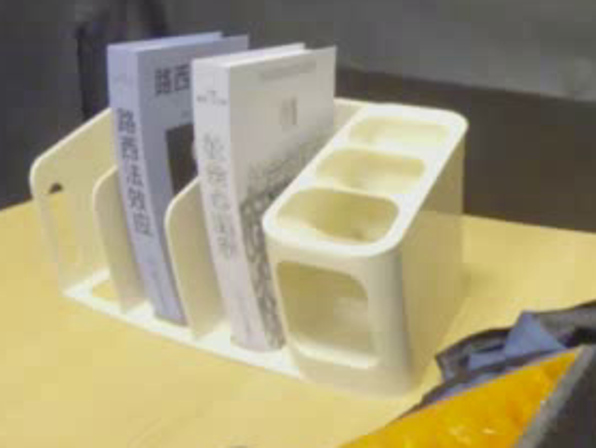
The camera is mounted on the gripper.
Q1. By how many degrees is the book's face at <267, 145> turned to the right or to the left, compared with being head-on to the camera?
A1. 62° right

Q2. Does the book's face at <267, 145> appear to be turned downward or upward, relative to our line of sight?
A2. down

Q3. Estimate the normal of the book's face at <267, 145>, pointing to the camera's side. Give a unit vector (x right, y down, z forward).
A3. [0.90, 0.10, -0.42]

